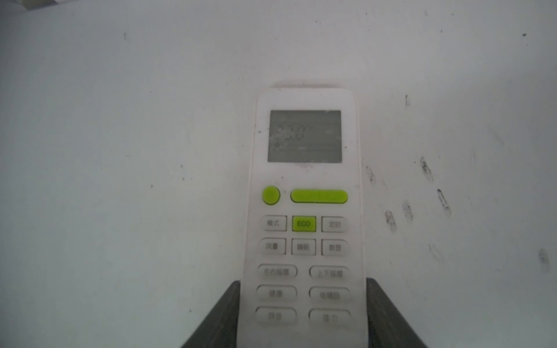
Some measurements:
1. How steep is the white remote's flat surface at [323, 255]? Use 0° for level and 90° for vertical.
1 degree
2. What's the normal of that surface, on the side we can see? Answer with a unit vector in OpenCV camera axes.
x=-0.14, y=-0.27, z=-0.95
